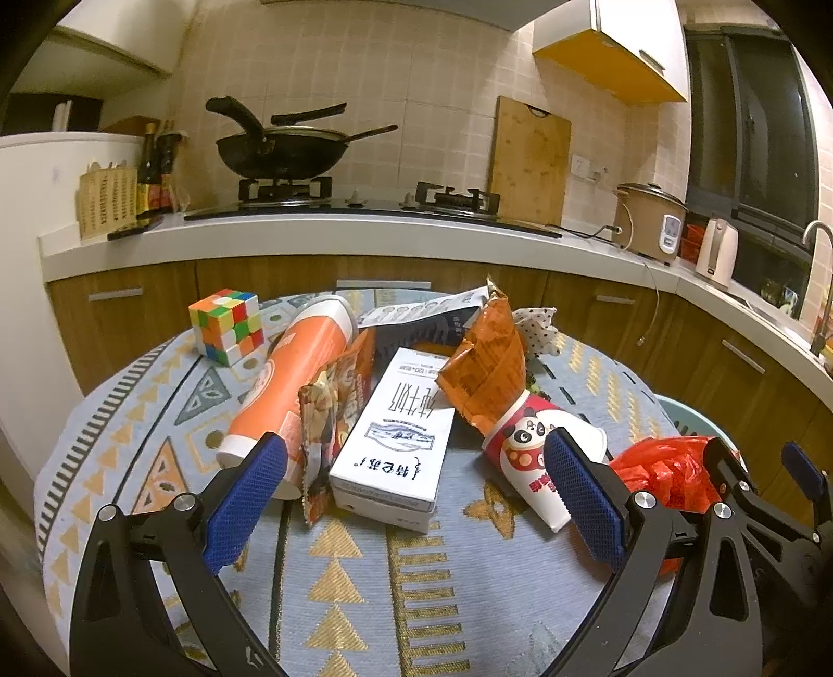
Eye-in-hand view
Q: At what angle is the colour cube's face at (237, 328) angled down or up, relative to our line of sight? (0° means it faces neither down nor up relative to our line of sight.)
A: 15° down.
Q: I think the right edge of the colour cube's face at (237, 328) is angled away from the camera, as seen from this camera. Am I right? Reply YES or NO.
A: YES
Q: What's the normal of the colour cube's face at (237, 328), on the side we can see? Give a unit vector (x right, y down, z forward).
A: x=0.94, y=0.22, z=-0.27
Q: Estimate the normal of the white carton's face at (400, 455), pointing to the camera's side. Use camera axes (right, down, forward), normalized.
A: x=0.08, y=-0.89, z=-0.44
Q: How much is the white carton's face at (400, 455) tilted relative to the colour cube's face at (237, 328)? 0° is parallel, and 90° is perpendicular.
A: 90°.
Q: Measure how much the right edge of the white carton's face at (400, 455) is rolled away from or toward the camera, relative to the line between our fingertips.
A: 4° away.
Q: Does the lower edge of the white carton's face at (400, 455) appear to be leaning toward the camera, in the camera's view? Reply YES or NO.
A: YES
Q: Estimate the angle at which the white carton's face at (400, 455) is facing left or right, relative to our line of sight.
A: 4° right.
